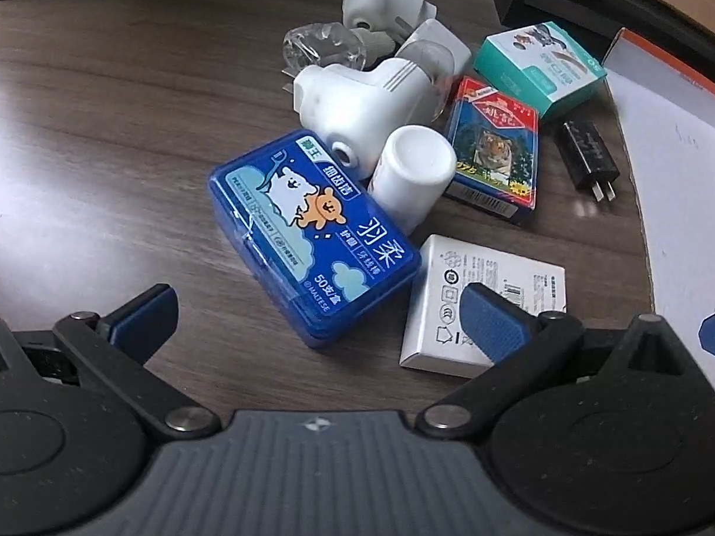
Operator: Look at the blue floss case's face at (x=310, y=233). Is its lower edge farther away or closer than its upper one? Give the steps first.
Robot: Normal (right, down, forward): [0.17, -0.37, -0.91]
Result: Closer
